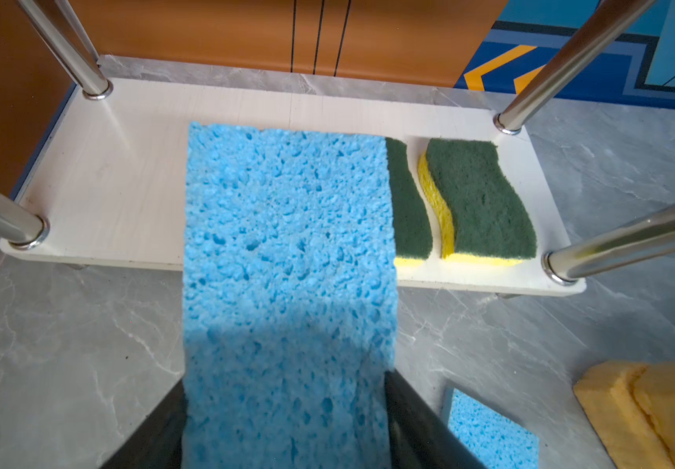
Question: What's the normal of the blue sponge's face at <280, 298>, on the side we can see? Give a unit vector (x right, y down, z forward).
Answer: x=0.34, y=-0.22, z=-0.92

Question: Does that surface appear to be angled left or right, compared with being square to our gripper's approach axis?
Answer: right

